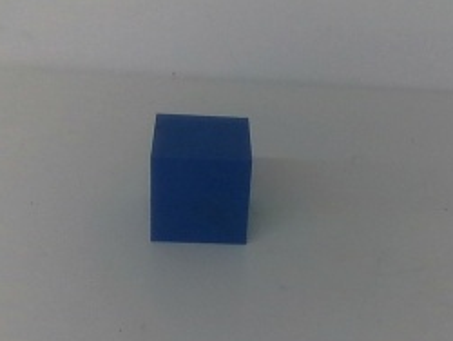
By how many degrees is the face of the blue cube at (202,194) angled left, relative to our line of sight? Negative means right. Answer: 2
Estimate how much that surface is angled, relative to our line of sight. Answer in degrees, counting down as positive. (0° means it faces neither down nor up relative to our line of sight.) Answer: 35
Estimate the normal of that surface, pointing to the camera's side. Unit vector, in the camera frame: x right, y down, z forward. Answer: [0.00, 0.54, -0.84]
